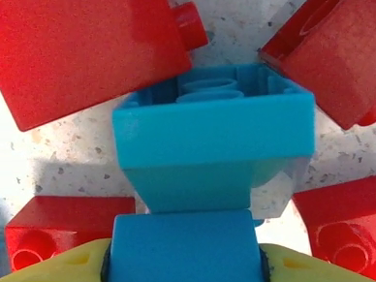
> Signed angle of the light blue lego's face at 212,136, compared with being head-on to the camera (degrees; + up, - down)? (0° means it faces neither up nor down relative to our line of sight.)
-13
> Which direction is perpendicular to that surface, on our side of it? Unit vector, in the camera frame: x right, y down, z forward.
(-0.05, 0.23, -0.97)
